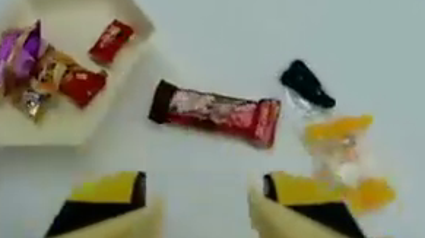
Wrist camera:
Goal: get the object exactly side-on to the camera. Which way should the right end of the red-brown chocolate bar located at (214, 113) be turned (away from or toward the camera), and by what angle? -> Turn it 8 degrees away from the camera.
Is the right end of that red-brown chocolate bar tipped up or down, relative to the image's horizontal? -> Down.
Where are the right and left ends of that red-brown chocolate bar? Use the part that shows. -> (277, 125) and (152, 100)
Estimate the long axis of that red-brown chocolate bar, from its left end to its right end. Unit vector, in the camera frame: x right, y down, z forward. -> x=0.97, y=0.20, z=-0.14
